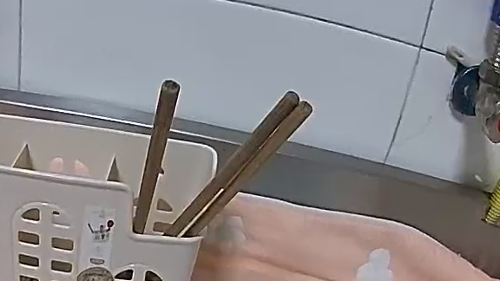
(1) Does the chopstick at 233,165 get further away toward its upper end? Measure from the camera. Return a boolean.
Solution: False
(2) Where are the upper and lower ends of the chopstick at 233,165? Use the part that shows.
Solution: 296,93 and 169,237
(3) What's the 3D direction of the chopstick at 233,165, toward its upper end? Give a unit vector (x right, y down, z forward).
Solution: [0.50, -0.57, -0.64]
